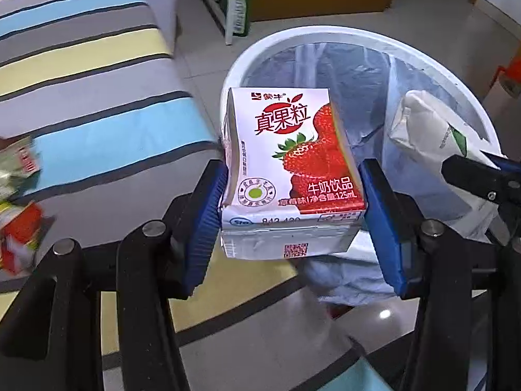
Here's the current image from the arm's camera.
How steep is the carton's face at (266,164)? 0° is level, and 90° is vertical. 8°
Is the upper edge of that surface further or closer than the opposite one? further
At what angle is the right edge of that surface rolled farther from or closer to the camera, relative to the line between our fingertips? farther from the camera by 3°
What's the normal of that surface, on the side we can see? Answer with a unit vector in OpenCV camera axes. (-0.02, -0.49, -0.87)
